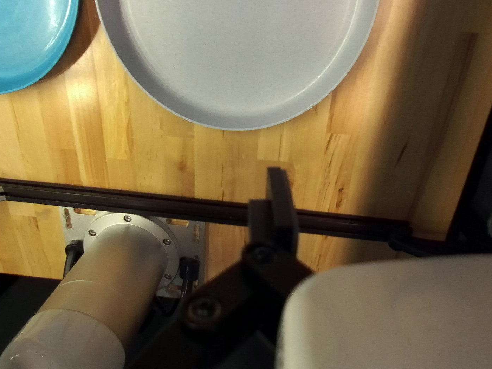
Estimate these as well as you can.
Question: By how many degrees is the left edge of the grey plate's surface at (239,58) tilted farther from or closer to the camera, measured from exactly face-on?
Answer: farther by 7°

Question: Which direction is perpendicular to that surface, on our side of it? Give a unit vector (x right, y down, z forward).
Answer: x=-0.10, y=0.43, z=-0.90

